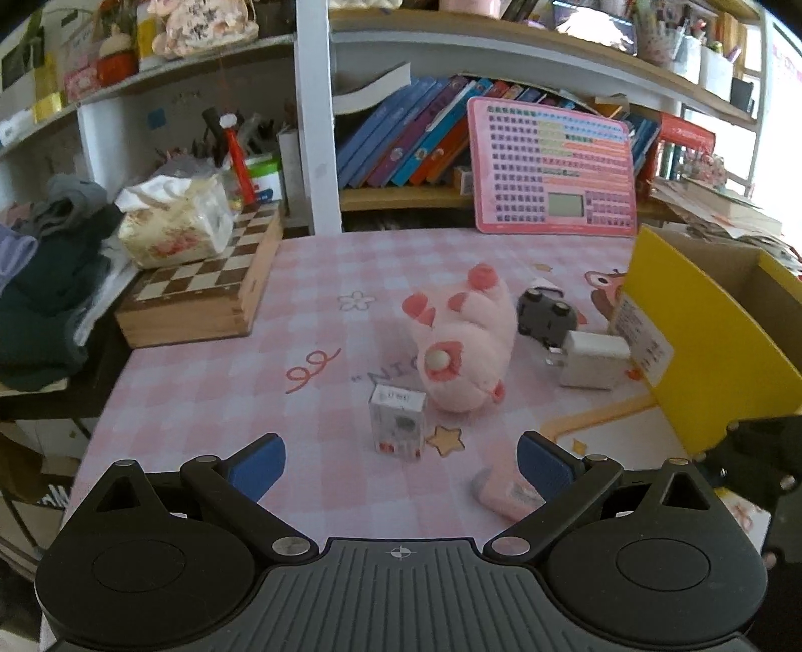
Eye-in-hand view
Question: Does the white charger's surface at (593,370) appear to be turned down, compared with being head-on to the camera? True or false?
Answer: true

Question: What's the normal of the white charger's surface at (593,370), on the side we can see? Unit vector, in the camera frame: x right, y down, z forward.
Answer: [-0.16, 0.56, -0.81]

